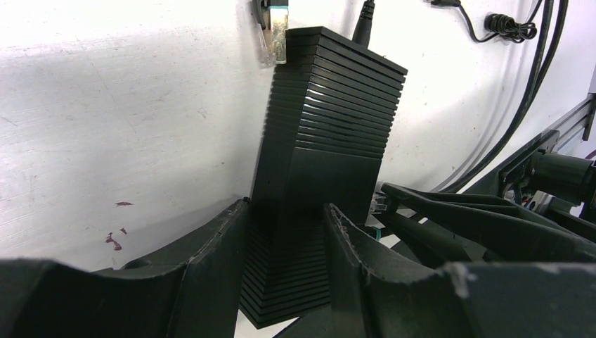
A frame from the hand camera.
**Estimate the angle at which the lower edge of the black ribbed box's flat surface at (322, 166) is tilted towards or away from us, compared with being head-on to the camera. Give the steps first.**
Normal (right, down, forward): x=0.56, y=0.24, z=-0.79
Result: Away from us by 17 deg

